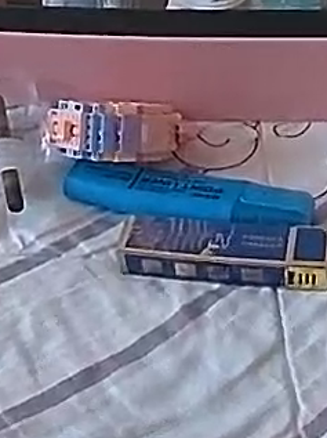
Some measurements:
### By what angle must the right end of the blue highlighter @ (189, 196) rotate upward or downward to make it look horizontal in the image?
turn it 7° up

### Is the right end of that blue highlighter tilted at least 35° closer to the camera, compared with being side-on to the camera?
no

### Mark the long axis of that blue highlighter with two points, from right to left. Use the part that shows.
(316, 208) and (62, 179)

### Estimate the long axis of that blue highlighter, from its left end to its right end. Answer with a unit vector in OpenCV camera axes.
x=0.94, y=0.13, z=-0.30

